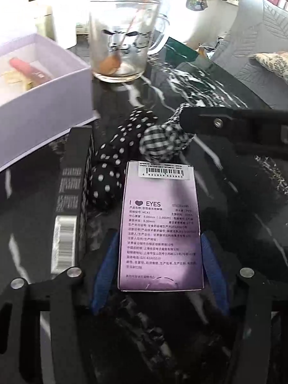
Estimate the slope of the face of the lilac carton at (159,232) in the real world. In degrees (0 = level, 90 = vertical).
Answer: 1°
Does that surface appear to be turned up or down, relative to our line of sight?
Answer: Up
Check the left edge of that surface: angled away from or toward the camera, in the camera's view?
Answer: Toward the camera
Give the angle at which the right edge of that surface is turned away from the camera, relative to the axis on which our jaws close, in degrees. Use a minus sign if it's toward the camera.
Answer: 8
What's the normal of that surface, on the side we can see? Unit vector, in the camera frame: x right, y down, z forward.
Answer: x=0.10, y=-0.48, z=-0.87
